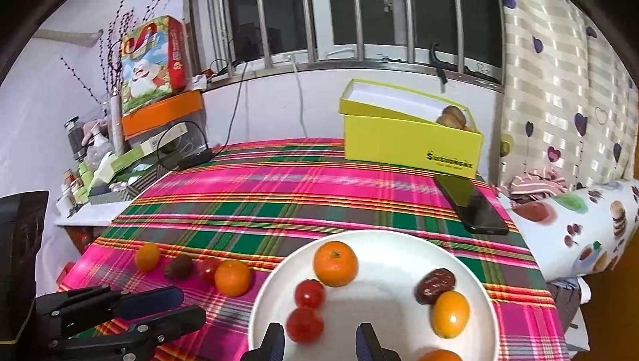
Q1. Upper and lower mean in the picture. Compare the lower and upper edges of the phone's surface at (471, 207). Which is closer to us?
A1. The lower edge

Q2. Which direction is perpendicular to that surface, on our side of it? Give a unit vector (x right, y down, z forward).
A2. x=-0.09, y=-0.90, z=-0.43

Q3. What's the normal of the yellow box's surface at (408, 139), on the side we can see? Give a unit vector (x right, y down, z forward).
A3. x=-0.29, y=0.46, z=-0.84

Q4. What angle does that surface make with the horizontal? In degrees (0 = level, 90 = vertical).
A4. 88 degrees

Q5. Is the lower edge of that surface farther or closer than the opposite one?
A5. Farther

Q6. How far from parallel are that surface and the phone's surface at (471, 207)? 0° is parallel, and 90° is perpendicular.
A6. 88 degrees

